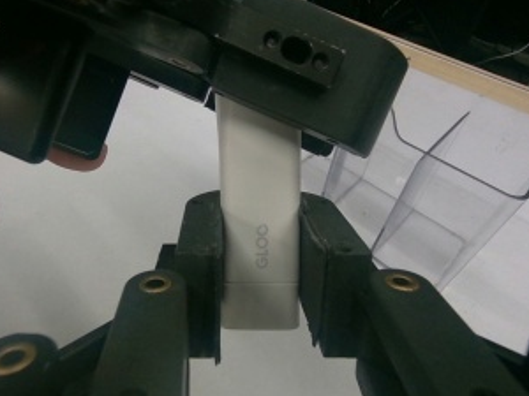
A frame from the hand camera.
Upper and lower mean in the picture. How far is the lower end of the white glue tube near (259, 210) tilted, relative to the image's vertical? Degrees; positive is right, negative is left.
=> 3
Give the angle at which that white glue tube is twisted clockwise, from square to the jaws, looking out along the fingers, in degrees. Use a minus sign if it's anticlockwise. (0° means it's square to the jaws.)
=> -4
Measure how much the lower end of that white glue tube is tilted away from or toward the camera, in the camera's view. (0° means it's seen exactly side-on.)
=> Away by 7°.
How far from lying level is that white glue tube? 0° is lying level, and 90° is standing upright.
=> 46°.
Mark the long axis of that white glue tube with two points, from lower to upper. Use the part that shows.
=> (265, 329) and (253, 92)
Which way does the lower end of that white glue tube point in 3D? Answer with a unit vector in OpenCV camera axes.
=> (0.05, 0.99, 0.09)
